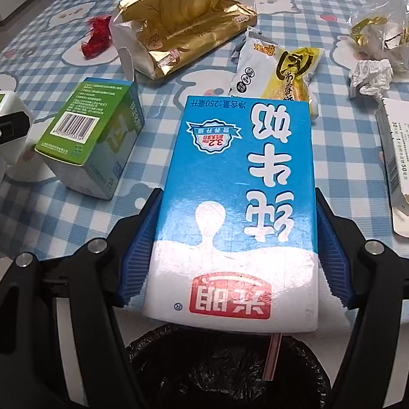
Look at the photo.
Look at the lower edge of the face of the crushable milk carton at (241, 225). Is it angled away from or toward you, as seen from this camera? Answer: toward
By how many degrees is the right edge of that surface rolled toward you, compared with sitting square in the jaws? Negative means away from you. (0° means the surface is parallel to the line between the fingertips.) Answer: 1
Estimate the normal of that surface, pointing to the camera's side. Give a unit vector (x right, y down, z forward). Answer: (-0.13, -0.36, -0.92)
